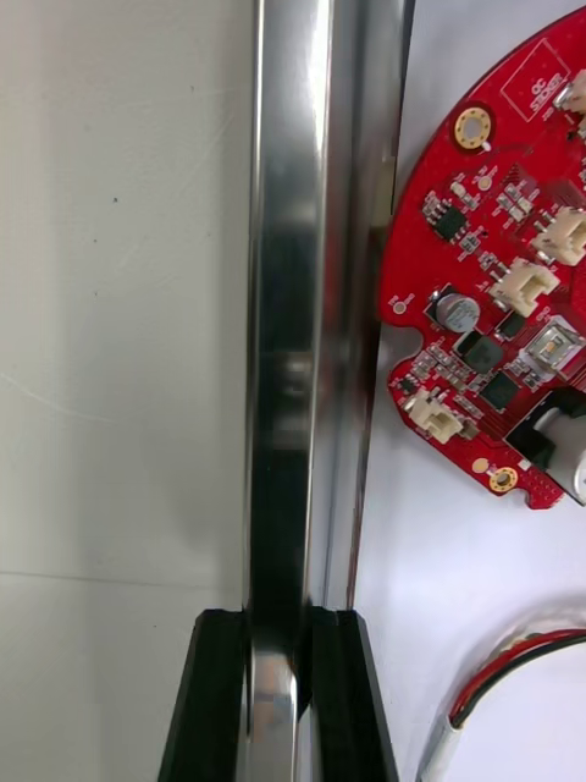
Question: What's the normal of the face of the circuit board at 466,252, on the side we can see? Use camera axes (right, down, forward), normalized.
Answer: [0.09, 0.35, -0.93]

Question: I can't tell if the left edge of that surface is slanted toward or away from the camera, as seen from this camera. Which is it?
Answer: toward the camera

